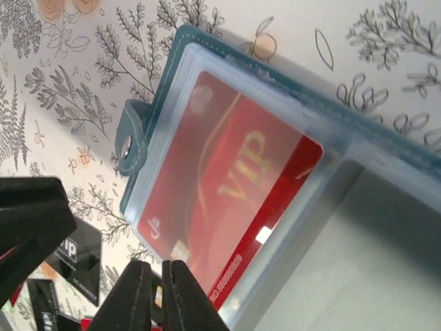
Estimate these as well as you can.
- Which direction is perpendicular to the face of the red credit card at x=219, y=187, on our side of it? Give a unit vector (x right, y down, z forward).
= x=-0.60, y=0.16, z=-0.78
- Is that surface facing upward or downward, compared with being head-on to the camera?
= down
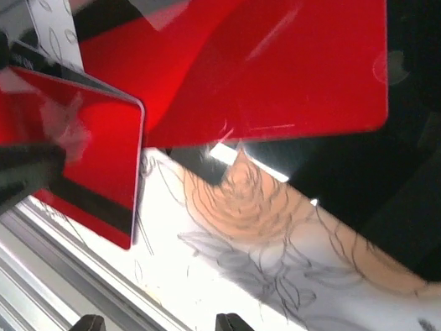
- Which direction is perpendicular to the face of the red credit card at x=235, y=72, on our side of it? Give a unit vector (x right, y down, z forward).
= x=-0.47, y=0.22, z=-0.86
